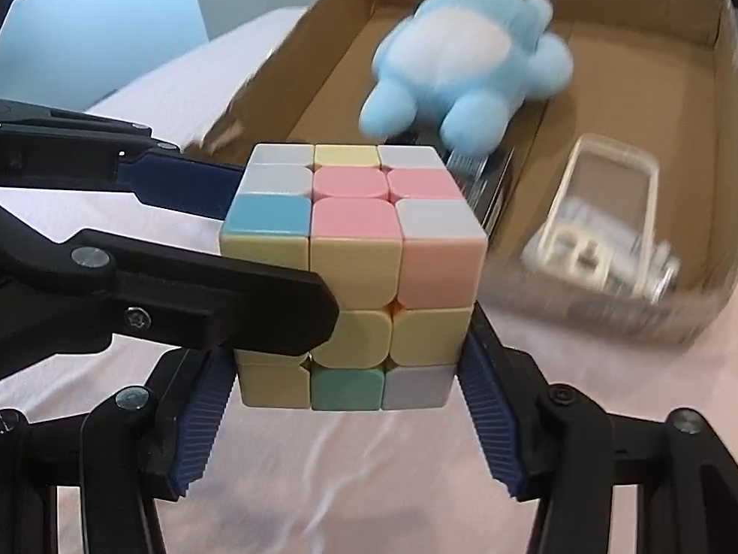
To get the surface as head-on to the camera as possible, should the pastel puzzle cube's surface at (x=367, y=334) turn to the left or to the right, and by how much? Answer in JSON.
{"turn": "left", "degrees": 6}

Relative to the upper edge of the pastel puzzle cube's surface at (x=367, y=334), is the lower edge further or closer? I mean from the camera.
Further

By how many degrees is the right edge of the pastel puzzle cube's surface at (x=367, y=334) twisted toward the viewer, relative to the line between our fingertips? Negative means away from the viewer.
-1

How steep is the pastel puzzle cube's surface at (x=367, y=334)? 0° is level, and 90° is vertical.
84°

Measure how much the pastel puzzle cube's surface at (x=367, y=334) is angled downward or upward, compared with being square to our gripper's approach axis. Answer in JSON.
{"direction": "down", "degrees": 12}

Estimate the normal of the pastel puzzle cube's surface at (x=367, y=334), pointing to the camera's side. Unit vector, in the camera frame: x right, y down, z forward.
x=0.07, y=0.63, z=-0.77

